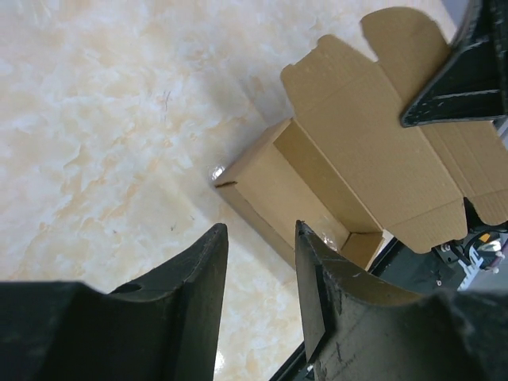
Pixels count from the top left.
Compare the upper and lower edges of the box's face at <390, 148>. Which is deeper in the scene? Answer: lower
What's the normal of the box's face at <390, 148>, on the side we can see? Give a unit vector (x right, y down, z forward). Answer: (-0.39, 0.64, -0.66)
